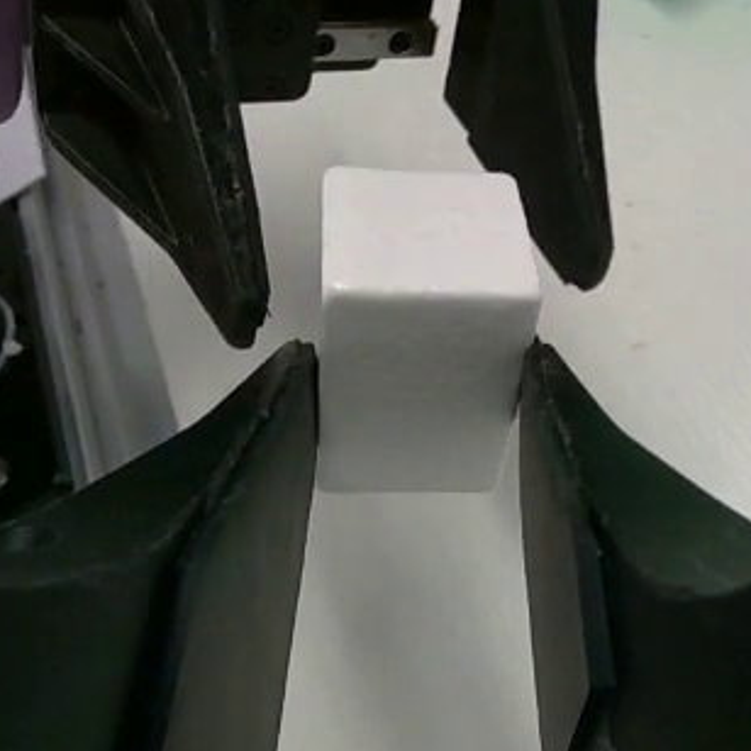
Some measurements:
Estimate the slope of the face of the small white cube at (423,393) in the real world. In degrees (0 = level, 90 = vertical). 74°
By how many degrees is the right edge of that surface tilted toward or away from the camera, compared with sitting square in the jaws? 7° away from the camera
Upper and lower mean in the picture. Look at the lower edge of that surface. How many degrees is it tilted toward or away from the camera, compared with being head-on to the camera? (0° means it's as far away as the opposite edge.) 46° away from the camera
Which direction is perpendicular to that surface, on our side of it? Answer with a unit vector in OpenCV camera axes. (0.04, 0.71, -0.70)
